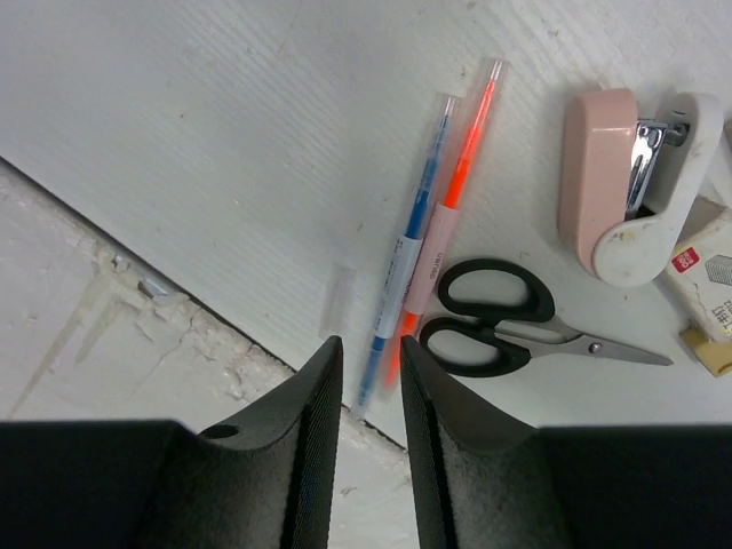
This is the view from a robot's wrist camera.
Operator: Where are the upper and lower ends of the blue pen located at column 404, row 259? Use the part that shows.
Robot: column 452, row 96 and column 357, row 416
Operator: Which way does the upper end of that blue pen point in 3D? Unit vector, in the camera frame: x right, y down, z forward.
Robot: (0.23, -0.88, -0.42)
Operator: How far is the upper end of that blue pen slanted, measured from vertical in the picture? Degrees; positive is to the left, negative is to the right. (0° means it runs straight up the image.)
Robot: -17
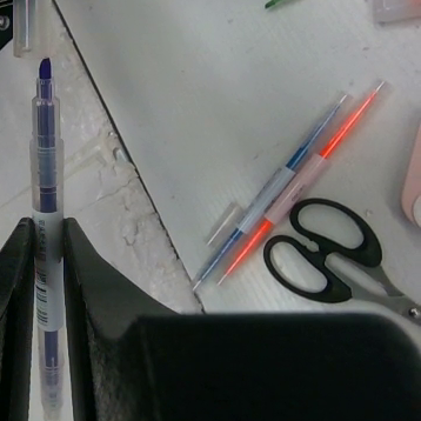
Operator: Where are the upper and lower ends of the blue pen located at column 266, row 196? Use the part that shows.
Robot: column 346, row 95 and column 193, row 289
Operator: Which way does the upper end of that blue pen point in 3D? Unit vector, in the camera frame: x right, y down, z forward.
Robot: (0.58, -0.79, -0.20)
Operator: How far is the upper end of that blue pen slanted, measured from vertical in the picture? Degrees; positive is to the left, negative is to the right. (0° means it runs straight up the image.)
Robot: -38
